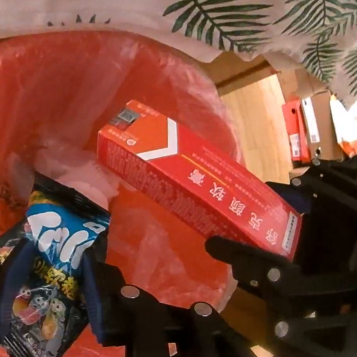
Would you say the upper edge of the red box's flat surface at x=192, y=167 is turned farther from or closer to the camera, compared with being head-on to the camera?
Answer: Farther.
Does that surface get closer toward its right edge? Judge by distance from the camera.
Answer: No.
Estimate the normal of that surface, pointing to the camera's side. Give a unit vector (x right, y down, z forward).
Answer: x=0.30, y=-0.54, z=-0.79
